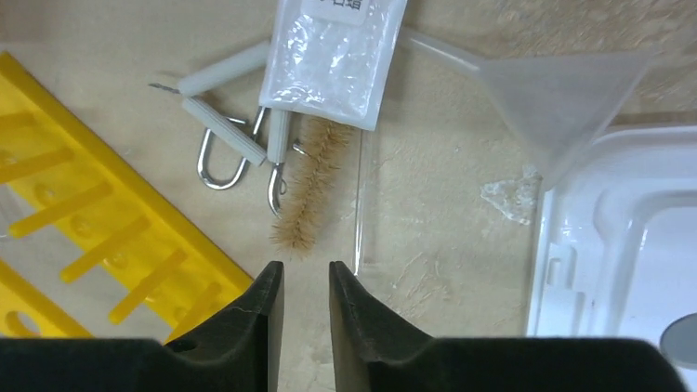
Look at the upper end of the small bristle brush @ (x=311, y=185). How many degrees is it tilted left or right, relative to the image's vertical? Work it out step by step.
Ends: upper (x=332, y=120); lower (x=291, y=249)
Result: right by 18°
